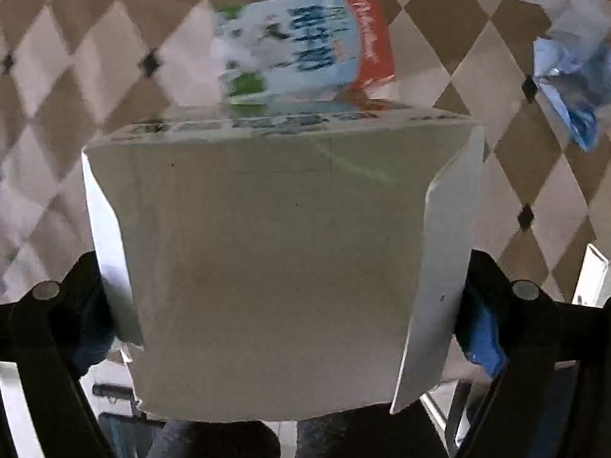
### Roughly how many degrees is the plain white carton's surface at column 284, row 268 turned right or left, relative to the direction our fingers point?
0 deg

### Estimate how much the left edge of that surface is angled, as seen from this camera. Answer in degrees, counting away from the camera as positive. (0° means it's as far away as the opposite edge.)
0

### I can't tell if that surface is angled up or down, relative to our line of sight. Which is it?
down

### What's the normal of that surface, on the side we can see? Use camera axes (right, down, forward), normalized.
[0.06, 0.37, -0.93]

